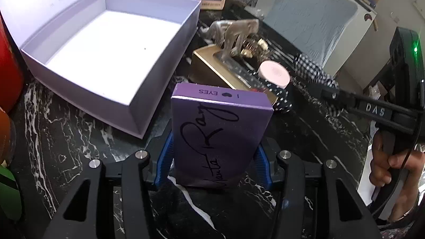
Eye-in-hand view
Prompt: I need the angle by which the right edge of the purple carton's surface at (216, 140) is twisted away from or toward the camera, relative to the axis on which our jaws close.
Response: Toward the camera by 3 deg.

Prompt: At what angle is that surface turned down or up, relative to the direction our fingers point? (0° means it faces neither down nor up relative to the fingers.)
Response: Down by 12 deg.

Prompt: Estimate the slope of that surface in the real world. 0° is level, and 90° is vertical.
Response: 69 deg.

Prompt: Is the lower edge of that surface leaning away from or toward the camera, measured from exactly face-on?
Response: Away from the camera.

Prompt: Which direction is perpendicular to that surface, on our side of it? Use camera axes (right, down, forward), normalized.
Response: x=-0.03, y=0.65, z=-0.76

